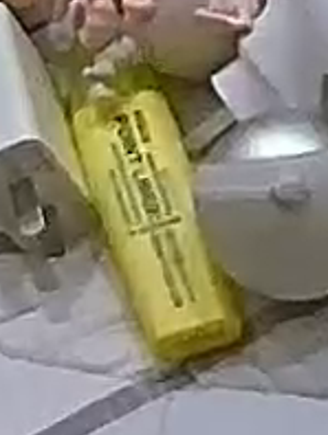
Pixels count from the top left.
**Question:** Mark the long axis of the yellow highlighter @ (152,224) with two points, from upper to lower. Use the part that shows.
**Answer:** (111,87) and (197,358)

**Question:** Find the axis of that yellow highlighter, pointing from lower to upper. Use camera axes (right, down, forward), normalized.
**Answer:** (-0.22, -0.76, 0.61)

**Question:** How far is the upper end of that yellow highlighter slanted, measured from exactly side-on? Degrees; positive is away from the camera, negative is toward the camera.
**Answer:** 38

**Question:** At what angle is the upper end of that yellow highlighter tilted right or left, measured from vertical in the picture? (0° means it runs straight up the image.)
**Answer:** Left by 18 degrees

